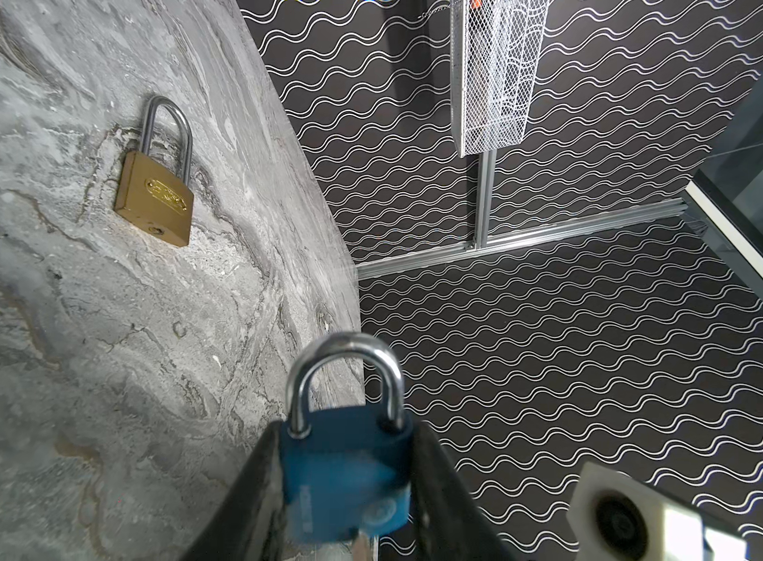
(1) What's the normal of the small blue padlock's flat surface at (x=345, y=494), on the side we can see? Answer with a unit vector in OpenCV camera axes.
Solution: [0.17, 0.40, -0.90]
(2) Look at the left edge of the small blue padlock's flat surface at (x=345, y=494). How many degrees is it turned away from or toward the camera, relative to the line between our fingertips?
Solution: toward the camera by 4°
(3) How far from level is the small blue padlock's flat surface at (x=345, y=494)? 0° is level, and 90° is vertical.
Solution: 79°
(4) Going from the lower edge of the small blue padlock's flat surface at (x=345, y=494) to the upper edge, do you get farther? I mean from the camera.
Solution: no
